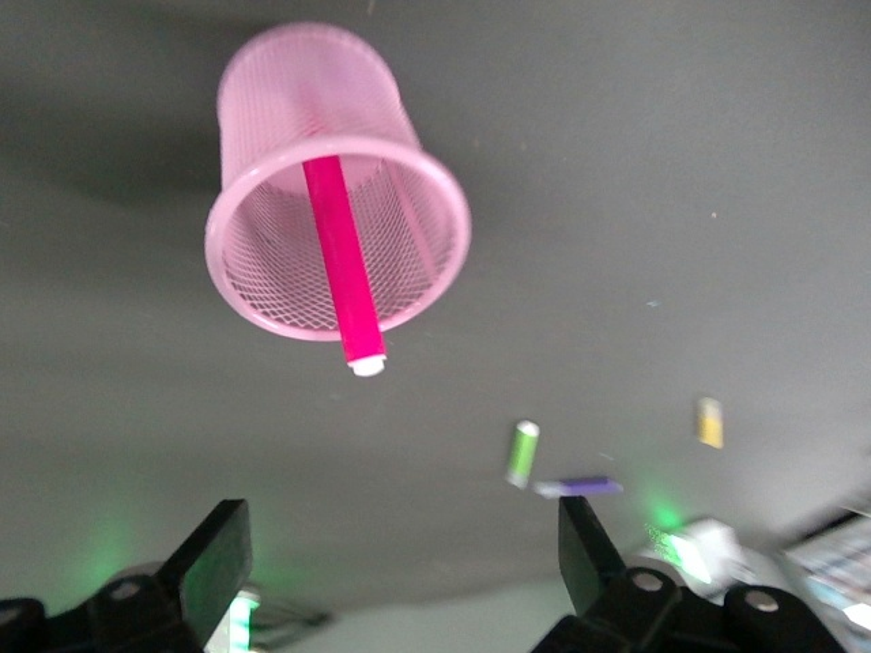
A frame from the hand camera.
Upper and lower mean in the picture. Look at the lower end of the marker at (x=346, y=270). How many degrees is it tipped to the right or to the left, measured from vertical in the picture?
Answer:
Right by 12°.
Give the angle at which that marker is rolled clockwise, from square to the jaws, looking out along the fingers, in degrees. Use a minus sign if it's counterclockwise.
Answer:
-11
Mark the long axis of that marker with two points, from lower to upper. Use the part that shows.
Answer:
(x=369, y=376) and (x=321, y=158)
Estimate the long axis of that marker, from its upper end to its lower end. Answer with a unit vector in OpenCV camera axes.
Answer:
x=0.22, y=0.98, z=-0.03
